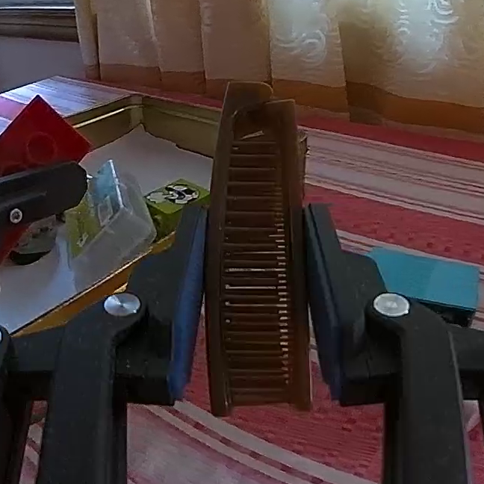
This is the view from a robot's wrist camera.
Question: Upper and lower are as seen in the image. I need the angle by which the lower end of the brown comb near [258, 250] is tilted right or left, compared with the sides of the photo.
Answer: Right by 2 degrees.

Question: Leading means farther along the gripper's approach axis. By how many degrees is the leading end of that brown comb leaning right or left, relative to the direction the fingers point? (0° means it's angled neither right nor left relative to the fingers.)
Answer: Left by 1 degree.

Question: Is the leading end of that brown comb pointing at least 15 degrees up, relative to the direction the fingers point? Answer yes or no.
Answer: Yes.

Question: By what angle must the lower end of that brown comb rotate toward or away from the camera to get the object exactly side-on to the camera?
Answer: Turn it away from the camera by 26 degrees.

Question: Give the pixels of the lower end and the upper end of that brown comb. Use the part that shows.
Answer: [263, 416] and [254, 81]

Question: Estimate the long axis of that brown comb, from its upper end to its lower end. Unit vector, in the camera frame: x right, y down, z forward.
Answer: [0.01, 0.92, -0.40]

